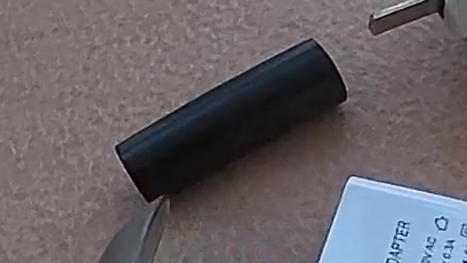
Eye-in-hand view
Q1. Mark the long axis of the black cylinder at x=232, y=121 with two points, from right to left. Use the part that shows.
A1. x=335, y=65 and x=131, y=180

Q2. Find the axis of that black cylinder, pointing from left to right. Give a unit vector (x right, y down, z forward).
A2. [0.86, -0.51, 0.07]

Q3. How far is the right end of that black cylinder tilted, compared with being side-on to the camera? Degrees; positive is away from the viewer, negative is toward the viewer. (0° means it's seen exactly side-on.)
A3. 5

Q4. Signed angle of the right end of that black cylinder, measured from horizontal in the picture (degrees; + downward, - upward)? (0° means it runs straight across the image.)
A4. -30

